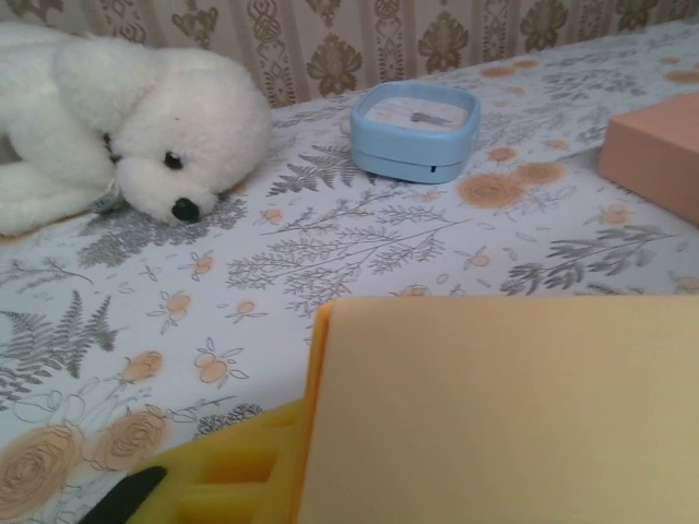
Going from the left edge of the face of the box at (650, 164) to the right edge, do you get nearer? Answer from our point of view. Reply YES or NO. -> YES
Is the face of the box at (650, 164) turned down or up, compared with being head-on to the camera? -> down
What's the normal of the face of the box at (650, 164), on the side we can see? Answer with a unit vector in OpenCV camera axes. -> (-0.93, 0.34, -0.17)
